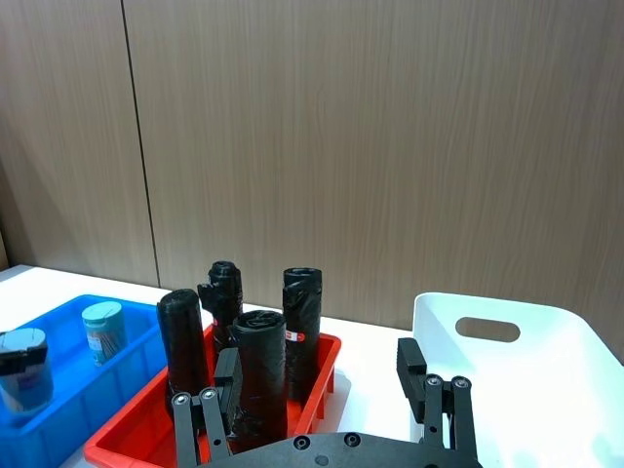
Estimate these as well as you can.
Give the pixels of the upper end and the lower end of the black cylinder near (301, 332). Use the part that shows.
(300, 268) and (302, 402)
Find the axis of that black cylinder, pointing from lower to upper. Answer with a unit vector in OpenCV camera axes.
[-0.01, -0.98, -0.22]
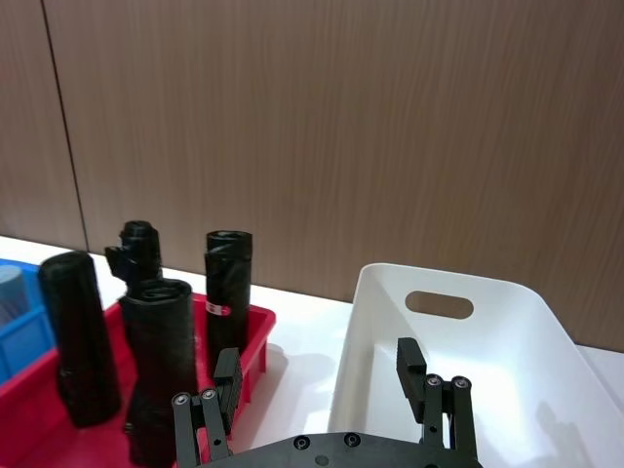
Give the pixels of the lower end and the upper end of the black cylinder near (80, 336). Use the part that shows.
(99, 423) and (62, 253)
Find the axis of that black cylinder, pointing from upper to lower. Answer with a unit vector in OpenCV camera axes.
[-0.03, 0.94, 0.34]
